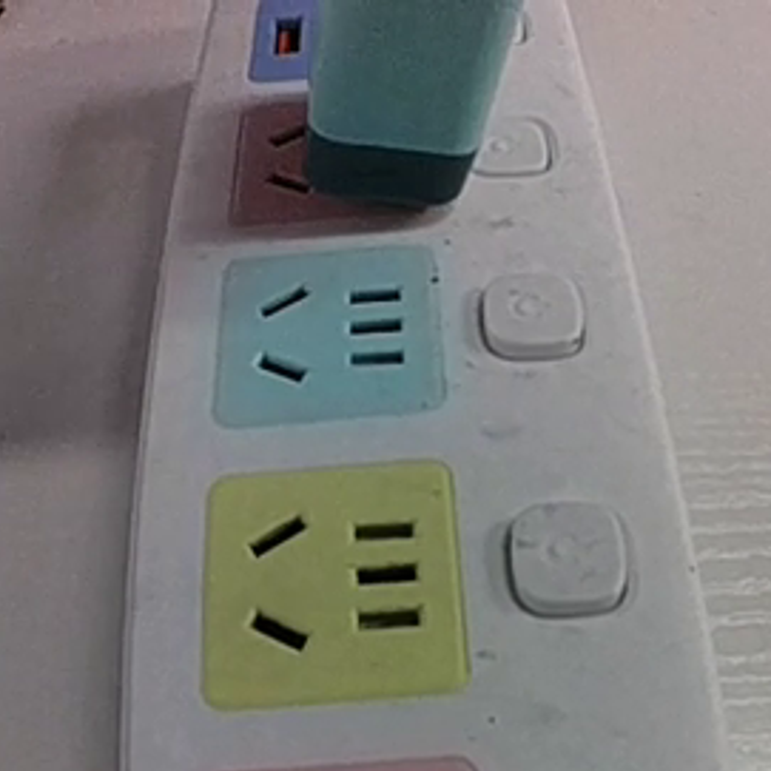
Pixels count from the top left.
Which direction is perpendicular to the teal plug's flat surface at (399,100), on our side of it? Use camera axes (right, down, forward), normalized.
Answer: [-0.22, 0.64, -0.74]
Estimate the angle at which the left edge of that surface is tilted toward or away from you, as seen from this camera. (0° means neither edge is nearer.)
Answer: 14° away from me
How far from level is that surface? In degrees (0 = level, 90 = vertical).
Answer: 77°
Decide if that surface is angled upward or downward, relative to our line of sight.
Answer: Downward
